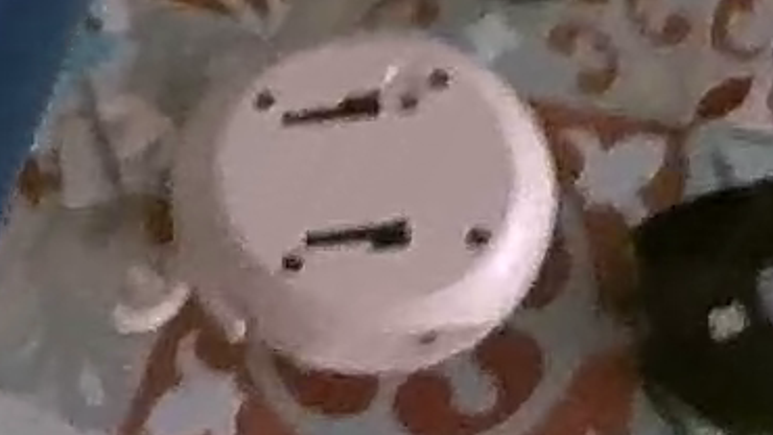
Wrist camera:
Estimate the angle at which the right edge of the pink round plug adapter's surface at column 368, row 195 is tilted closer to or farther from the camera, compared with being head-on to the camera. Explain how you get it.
Normal (right, down, forward): [0.07, -0.29, -0.95]
Result: 4 deg farther

